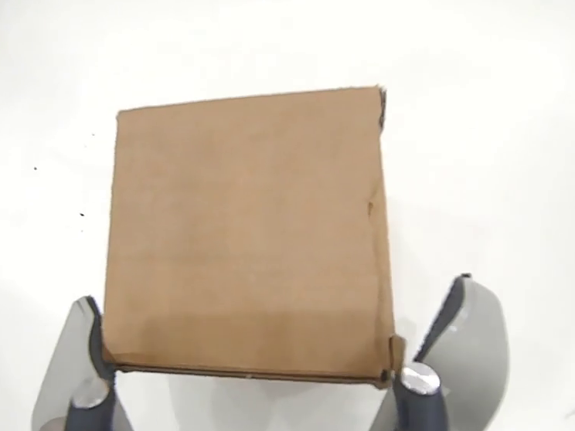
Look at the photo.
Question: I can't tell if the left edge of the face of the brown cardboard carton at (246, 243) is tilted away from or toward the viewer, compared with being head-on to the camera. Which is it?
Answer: Away.

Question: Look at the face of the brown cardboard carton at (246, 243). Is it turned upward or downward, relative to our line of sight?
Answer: Up.

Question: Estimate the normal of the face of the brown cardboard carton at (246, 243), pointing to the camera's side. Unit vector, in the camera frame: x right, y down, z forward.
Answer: (-0.11, -0.29, -0.95)

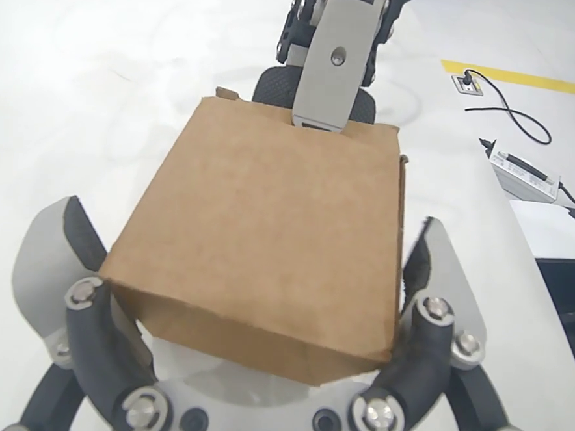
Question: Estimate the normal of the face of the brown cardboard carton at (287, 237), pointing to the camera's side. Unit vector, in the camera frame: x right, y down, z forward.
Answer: (0.16, -0.52, -0.84)

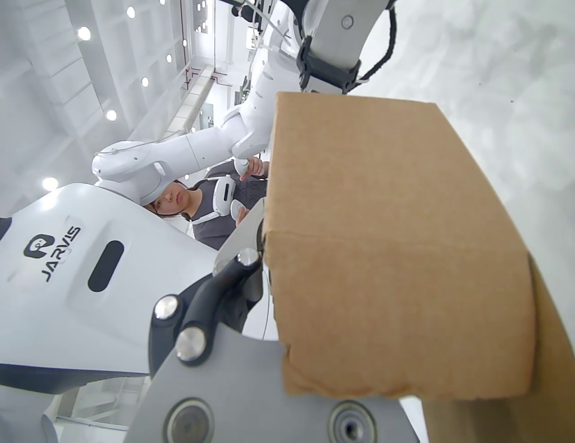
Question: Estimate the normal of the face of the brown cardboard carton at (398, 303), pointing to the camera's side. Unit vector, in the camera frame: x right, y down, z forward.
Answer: (0.02, -0.23, -0.97)

